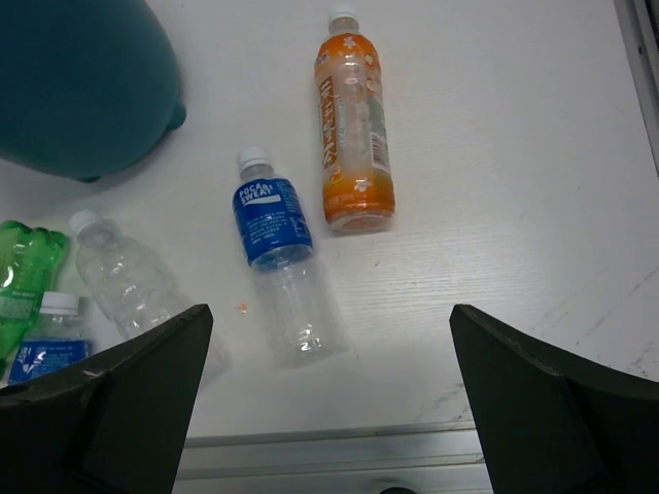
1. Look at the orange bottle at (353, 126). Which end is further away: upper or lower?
The upper end
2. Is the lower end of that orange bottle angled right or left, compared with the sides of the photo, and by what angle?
Right by 4°
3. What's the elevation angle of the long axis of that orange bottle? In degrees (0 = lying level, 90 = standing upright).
1°
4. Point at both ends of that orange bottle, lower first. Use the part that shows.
(361, 232) and (343, 5)
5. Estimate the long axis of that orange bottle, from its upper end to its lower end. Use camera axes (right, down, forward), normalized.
(0.06, 0.98, -0.21)
